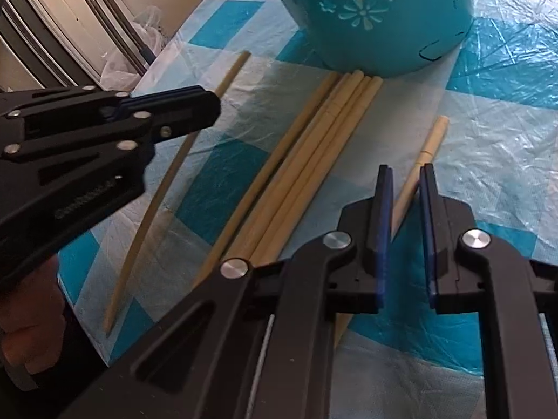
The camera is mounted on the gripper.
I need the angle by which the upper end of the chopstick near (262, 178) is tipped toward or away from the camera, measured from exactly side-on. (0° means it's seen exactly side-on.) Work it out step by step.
Ends: upper (336, 72); lower (197, 286)
Axis, lower to upper (right, down, forward): [0.54, -0.84, 0.04]
Result: away by 6 deg
